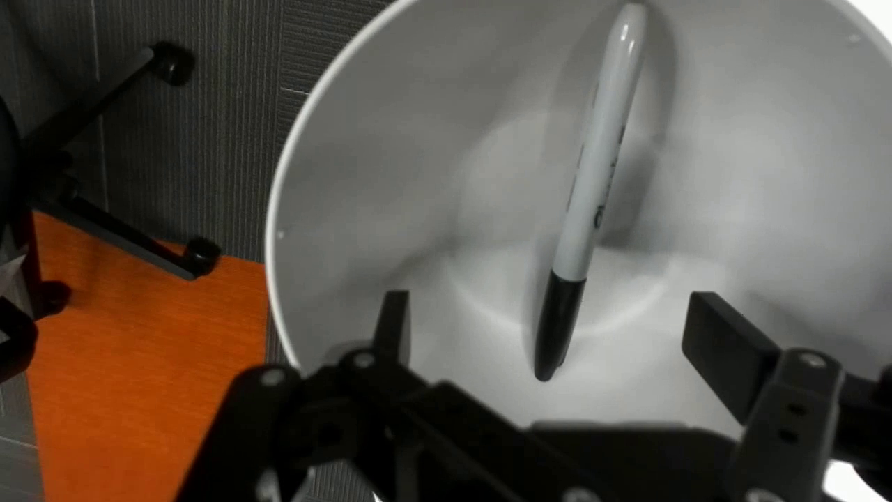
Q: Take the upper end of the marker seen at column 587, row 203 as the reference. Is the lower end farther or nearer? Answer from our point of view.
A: farther
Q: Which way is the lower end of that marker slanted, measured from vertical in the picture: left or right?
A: left
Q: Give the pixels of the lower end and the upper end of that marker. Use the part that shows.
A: column 542, row 381 and column 637, row 3
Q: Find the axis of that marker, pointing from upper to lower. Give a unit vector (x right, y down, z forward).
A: (-0.08, 0.85, 0.51)
